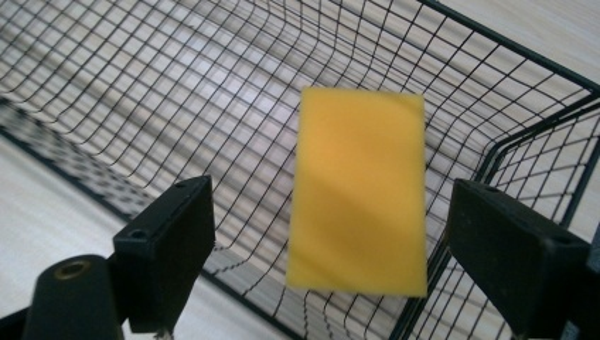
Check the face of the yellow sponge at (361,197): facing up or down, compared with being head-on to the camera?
up

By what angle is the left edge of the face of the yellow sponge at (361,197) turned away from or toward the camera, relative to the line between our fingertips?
away by 1 degree

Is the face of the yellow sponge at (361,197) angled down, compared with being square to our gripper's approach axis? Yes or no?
no

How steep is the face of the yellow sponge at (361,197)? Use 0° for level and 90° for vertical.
2 degrees

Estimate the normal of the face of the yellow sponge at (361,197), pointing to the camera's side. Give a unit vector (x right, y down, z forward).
[0.00, -0.24, -0.97]

